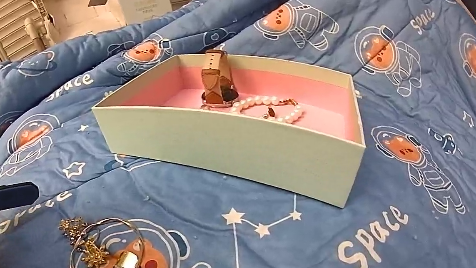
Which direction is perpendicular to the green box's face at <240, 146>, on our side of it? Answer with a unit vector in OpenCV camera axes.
[-0.32, 0.49, -0.81]
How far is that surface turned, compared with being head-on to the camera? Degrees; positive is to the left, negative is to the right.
22
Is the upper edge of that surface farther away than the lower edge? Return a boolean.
False
